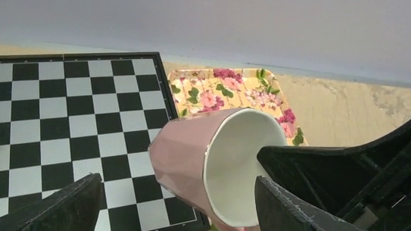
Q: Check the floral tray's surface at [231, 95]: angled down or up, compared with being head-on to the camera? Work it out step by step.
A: Normal (right, down, forward): (0.26, -0.57, -0.78)
Result: up
